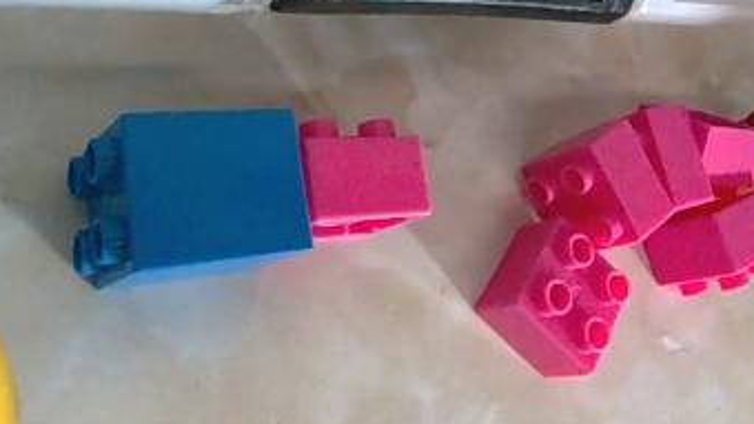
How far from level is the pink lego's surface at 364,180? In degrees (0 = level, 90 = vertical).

1°

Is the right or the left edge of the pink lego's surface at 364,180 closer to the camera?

the left edge

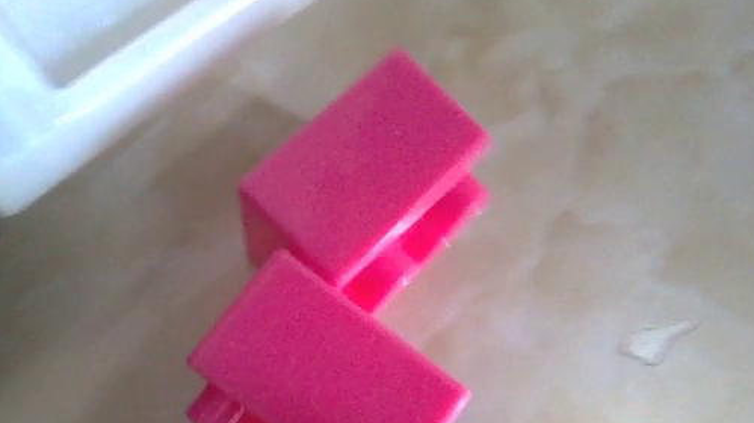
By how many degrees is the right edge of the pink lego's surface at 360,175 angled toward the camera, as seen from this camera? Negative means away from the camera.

-8

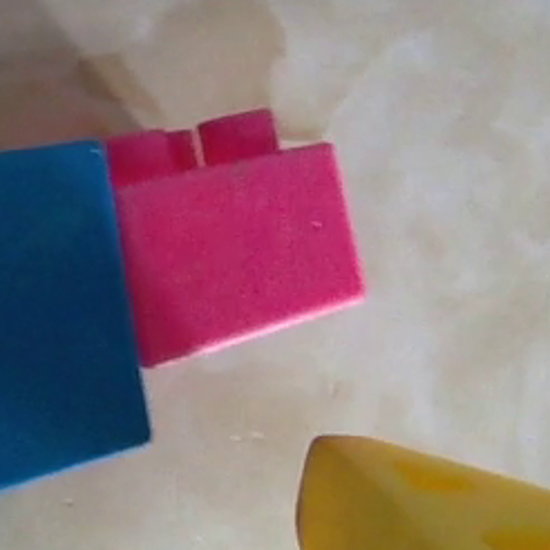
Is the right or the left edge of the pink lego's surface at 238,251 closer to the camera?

the left edge

